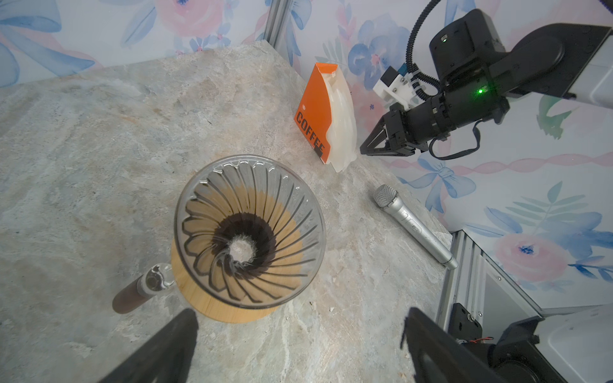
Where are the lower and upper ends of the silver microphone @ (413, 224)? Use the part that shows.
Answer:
(456, 267) and (377, 189)
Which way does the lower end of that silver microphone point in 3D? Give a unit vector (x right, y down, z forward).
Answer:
x=0.74, y=0.67, z=0.08
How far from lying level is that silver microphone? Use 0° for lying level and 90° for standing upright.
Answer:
4°
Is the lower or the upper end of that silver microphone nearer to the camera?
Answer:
upper
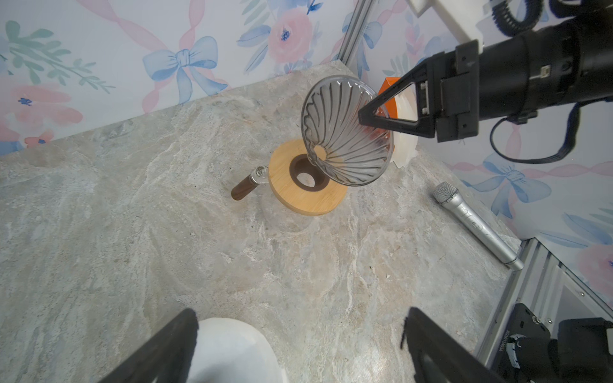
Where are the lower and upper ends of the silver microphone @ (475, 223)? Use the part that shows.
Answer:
(521, 269) and (437, 185)
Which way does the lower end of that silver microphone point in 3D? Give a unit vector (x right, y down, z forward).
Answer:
x=0.69, y=0.71, z=-0.12
